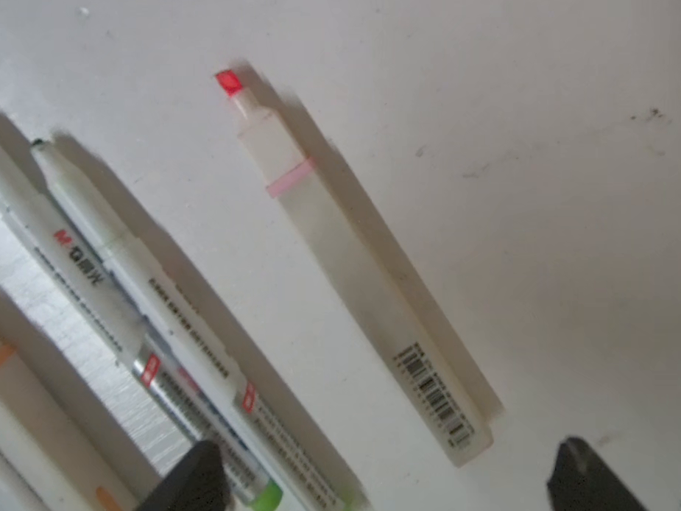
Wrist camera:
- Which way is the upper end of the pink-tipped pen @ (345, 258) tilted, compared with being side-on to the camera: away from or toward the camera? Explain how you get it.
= Ends: upper (222, 70); lower (476, 456)
Axis, lower to upper (right, down, forward): [-0.55, -0.78, -0.29]
Result: Toward the camera.
